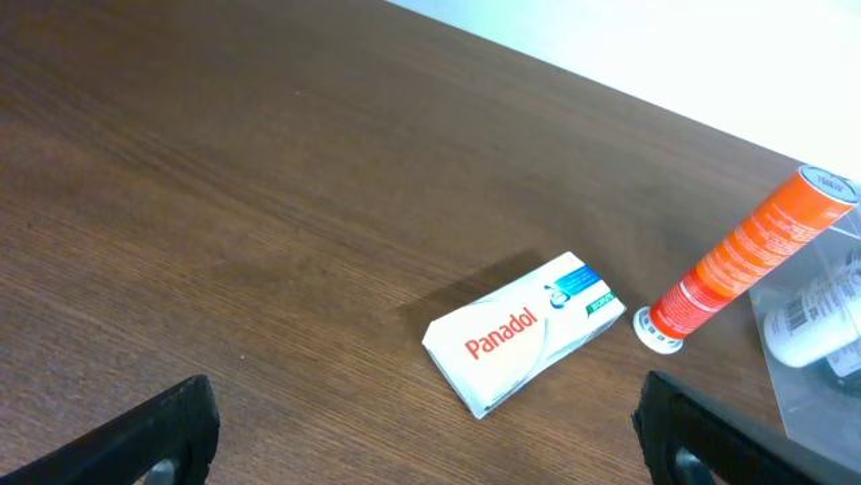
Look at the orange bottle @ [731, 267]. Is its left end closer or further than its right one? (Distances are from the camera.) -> Further.
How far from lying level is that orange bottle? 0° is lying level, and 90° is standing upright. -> 89 deg.
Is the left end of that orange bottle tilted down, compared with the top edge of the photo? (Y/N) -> Y
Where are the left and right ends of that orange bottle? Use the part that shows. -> [642, 341] and [842, 178]
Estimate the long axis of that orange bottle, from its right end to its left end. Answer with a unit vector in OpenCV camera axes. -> [-0.22, 0.64, 0.74]
